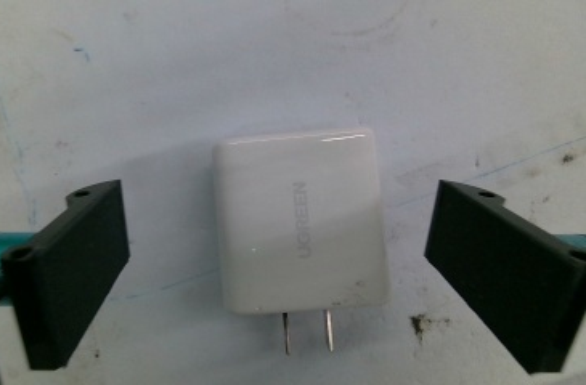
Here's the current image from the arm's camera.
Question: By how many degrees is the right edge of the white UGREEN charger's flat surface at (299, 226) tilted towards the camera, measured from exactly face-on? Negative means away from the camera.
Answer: -5

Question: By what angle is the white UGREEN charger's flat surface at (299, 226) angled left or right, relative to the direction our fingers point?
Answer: Left by 4 deg.

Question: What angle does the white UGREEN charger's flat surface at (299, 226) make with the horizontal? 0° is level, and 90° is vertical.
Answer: 1 deg.

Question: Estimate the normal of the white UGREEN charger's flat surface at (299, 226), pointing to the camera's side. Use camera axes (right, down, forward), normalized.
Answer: [0.07, -0.06, -1.00]

